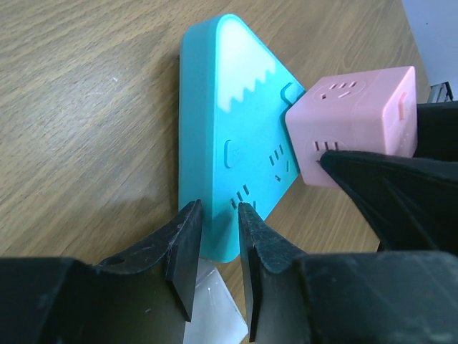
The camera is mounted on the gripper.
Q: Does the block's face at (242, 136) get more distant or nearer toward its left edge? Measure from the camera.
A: nearer
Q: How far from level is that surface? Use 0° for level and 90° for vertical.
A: 12 degrees
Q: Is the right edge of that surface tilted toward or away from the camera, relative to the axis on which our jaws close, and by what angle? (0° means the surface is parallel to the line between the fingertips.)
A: 46 degrees away
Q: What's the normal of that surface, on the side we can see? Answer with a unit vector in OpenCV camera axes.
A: (0.71, 0.09, -0.70)
